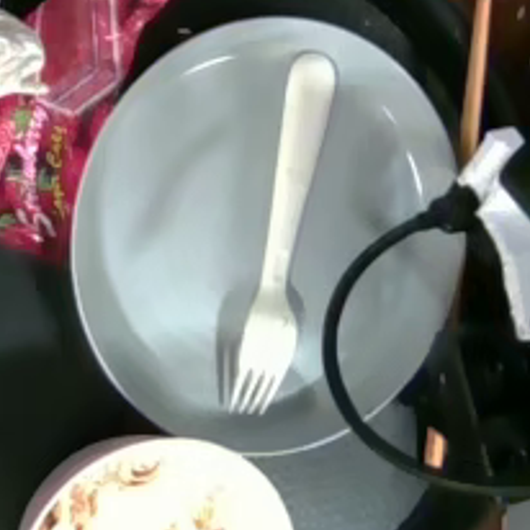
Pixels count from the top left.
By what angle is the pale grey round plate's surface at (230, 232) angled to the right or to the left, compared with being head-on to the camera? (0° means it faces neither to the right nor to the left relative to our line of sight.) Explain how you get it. Normal (right, down, forward): (0.45, 0.10, -0.89)
Result: to the right by 24 degrees
